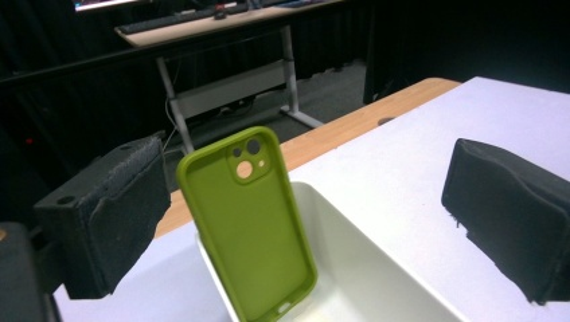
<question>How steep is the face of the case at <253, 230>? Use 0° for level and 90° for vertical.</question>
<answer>73°.</answer>
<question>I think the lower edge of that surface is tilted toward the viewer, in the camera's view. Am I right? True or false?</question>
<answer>False.</answer>
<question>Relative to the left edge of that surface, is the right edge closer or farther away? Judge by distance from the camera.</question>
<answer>Farther away.</answer>
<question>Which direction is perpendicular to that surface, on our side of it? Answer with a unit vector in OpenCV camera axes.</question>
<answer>(0.54, 0.13, -0.83)</answer>
